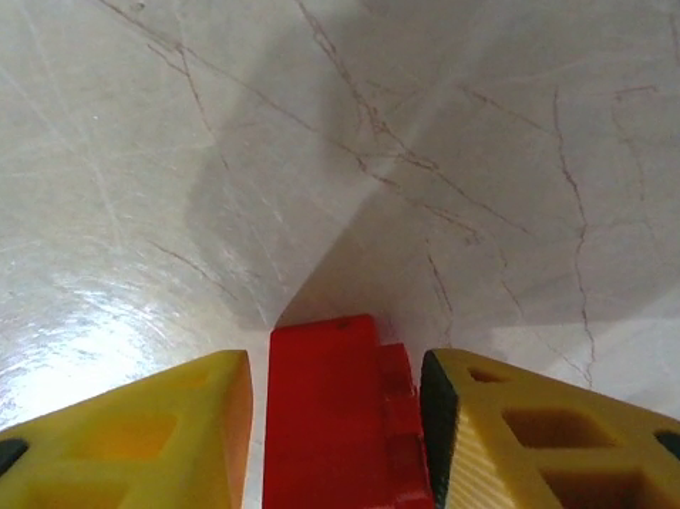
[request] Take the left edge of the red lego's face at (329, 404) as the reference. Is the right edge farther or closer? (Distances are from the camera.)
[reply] closer
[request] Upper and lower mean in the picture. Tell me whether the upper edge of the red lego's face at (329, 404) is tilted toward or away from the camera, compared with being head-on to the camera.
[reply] away
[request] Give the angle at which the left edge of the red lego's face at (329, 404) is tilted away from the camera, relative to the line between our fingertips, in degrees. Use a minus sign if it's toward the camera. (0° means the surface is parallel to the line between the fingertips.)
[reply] 8
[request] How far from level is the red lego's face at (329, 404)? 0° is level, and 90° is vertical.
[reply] 84°
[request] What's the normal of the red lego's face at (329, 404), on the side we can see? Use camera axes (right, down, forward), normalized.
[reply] x=-0.14, y=-0.71, z=-0.69
